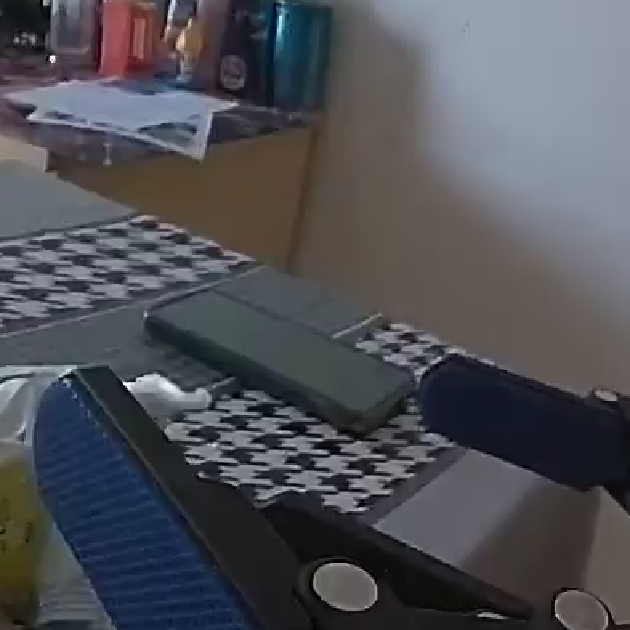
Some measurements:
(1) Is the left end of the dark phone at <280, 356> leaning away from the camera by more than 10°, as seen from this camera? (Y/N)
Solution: Y
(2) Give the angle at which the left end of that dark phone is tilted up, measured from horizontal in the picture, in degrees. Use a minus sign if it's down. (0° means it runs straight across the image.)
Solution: 24
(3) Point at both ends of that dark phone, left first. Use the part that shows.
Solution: <153, 300> and <405, 412>
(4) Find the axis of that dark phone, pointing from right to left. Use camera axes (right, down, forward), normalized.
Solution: [-0.87, -0.34, 0.36]
